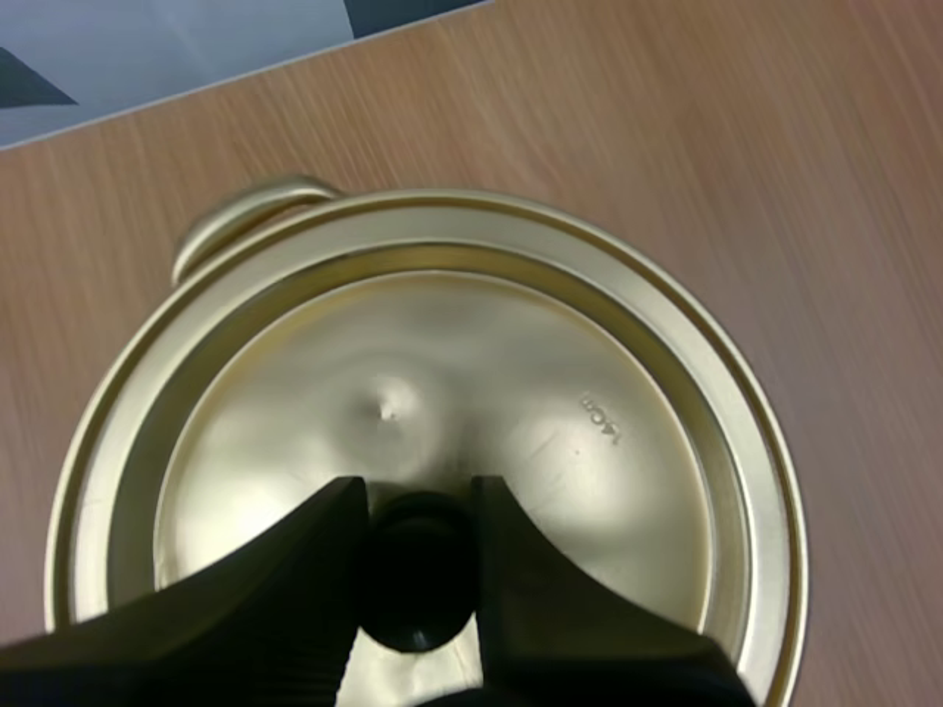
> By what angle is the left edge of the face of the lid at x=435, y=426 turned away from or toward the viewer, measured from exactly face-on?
4 deg away from the viewer
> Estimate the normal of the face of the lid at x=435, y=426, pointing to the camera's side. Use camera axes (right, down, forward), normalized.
x=-0.01, y=-0.09, z=-1.00
